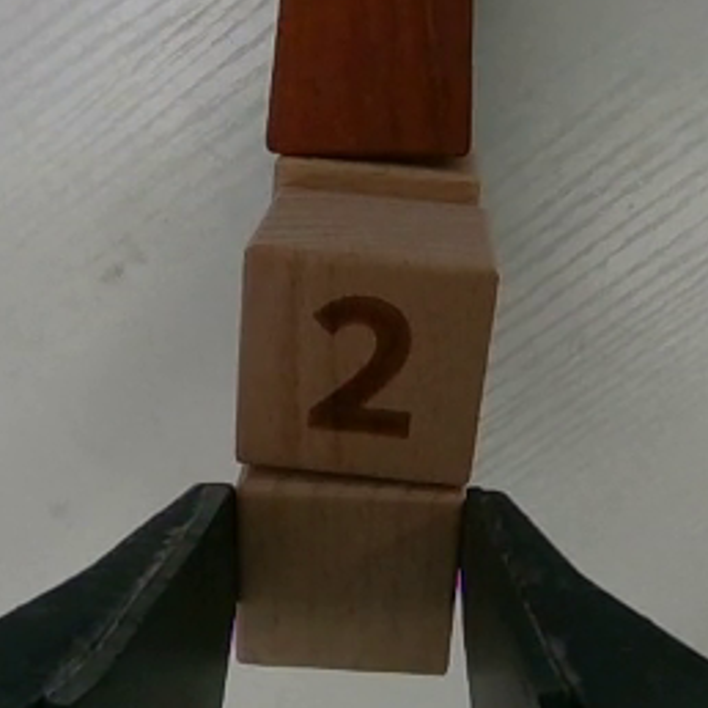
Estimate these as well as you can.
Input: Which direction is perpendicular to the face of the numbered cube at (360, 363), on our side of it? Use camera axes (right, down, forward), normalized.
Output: x=-0.02, y=0.38, z=-0.93
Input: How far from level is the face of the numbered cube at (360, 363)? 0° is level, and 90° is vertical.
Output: 3 deg
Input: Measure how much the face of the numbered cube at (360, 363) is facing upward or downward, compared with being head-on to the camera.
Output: down by 23 deg
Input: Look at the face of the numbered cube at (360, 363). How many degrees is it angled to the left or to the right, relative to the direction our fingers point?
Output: right by 1 deg
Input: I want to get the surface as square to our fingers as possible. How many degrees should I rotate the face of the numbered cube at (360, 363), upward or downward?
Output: turn it down by 26 deg
